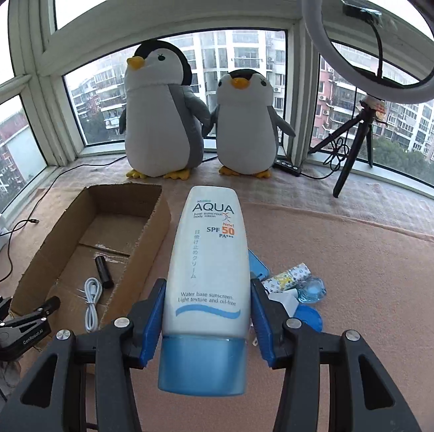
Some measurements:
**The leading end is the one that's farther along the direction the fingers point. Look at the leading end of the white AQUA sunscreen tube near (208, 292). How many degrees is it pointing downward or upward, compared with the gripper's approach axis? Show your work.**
Ends: upper (214, 186); lower (201, 395)
Axis, lower to upper (right, down, forward): (0.03, -0.77, 0.64)
Fingers: (-0.05, -0.19, 0.98)
Result: 40° up

